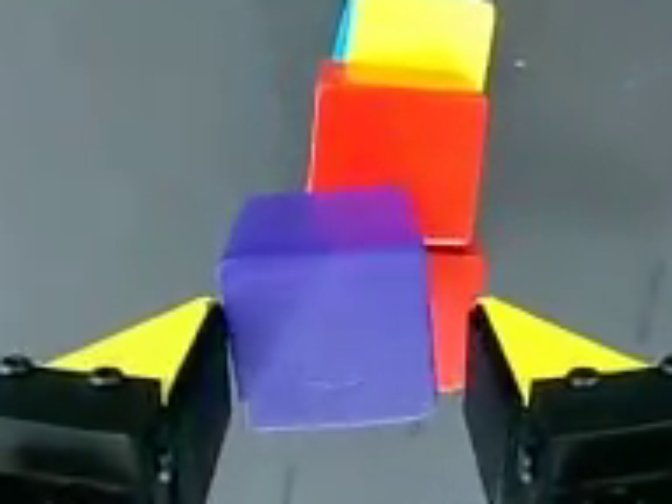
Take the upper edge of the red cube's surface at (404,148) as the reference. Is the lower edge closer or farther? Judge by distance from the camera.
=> farther
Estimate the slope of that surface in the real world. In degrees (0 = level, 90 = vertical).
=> 4 deg
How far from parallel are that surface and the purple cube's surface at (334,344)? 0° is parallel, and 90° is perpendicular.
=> 7 deg
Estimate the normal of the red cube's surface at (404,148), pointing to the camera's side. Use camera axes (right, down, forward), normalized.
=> [0.04, 0.34, -0.94]
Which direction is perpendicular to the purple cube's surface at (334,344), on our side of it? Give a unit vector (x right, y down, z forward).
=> [-0.08, 0.34, -0.94]
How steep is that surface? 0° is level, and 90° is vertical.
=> 4 deg
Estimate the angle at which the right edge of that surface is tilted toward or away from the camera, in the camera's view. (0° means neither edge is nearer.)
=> 5 deg toward the camera
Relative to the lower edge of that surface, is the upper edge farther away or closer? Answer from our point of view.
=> closer
